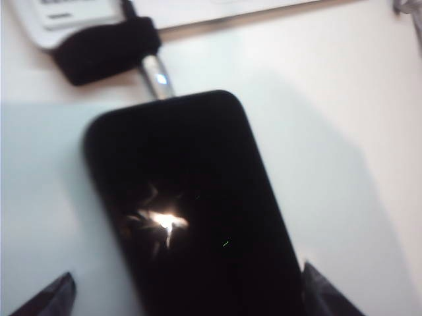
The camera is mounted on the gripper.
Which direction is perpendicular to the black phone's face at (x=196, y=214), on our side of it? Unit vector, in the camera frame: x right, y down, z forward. [0.55, -0.15, -0.82]
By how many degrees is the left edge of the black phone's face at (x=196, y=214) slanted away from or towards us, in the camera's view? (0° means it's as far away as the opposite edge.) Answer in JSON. {"direction": "towards", "degrees": 31}
